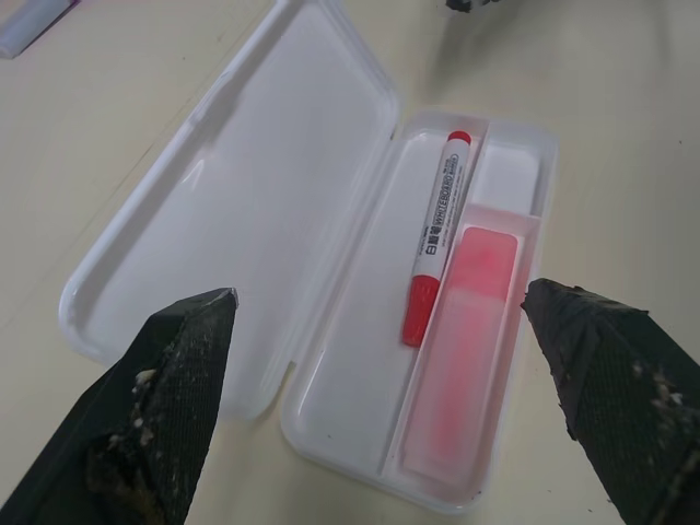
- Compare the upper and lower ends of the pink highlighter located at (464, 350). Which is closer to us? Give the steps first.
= Ends: upper (491, 230); lower (434, 478)
Axis, lower to upper (right, down, forward): x=0.29, y=-0.91, z=0.29
Result: Lower.
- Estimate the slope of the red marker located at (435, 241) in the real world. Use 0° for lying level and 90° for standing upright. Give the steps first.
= Ends: lower (410, 346); upper (462, 131)
Axis, upper to lower (right, down, forward): x=-0.29, y=0.86, z=-0.42
Up: x=-0.14, y=-0.50, z=-0.85
Result: 2 degrees.
